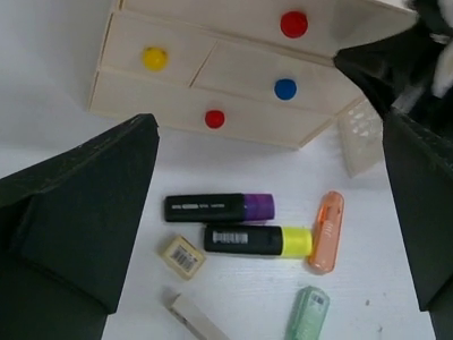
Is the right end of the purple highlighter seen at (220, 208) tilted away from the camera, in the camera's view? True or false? True.
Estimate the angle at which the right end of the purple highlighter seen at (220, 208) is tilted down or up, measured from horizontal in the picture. 1° up.
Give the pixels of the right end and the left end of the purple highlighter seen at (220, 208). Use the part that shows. (274, 208) and (164, 209)
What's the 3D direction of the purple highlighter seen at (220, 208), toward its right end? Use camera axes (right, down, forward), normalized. (0.96, 0.03, 0.29)
